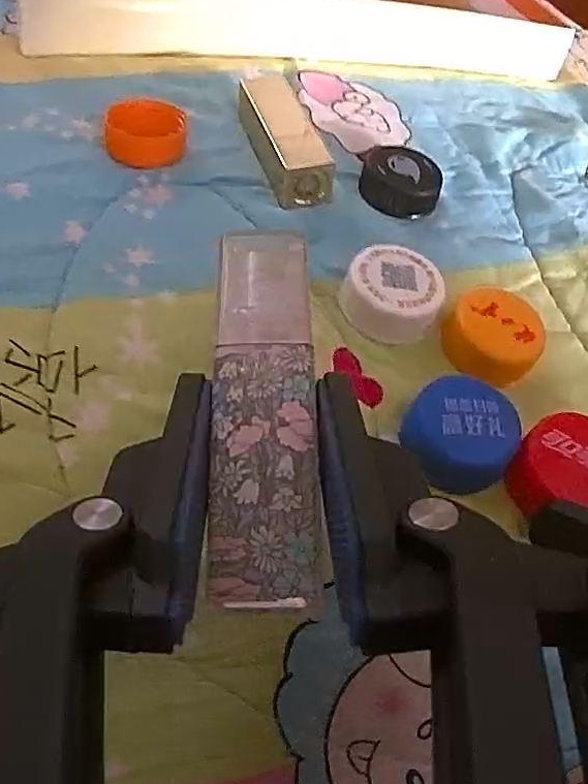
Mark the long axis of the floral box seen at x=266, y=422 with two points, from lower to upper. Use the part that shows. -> x=268, y=612 and x=265, y=230
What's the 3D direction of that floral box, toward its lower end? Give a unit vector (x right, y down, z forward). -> x=0.03, y=0.93, z=-0.38
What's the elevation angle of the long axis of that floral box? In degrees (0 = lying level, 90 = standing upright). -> 12°
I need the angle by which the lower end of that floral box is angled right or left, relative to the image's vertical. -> 0°
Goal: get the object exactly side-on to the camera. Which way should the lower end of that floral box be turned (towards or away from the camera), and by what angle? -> turn it 21° away from the camera
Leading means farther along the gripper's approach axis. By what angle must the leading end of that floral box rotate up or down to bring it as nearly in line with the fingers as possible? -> turn it 38° down
